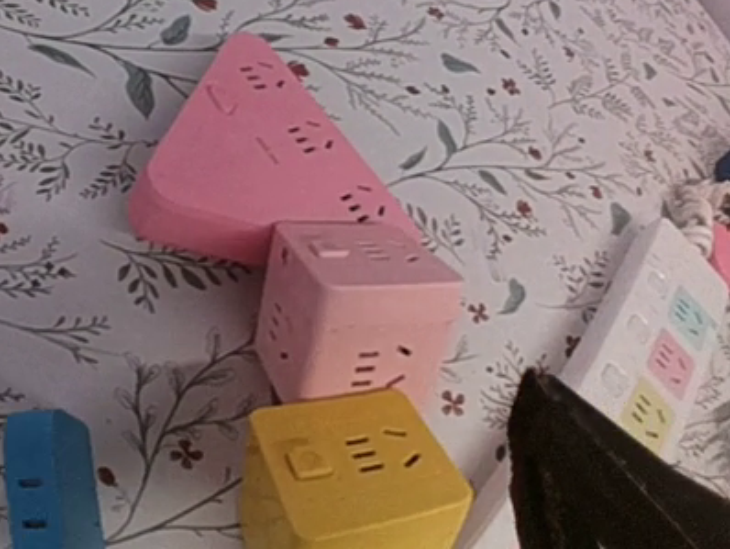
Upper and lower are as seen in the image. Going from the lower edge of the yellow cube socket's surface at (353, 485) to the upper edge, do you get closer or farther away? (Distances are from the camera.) Farther away
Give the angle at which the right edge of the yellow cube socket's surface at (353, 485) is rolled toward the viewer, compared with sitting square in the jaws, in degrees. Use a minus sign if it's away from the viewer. -5
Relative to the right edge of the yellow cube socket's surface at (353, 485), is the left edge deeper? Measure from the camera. No
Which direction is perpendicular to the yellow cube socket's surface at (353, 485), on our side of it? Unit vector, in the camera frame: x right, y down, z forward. x=0.15, y=-0.85, z=-0.50
